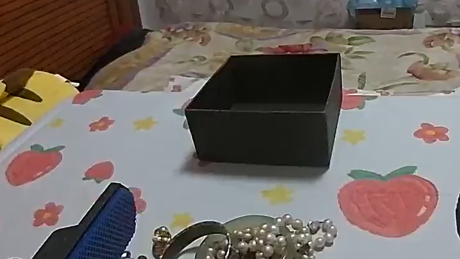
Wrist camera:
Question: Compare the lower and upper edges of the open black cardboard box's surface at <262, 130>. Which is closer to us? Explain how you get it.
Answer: Normal (right, down, forward): [-0.32, 0.54, -0.78]
Result: the upper edge

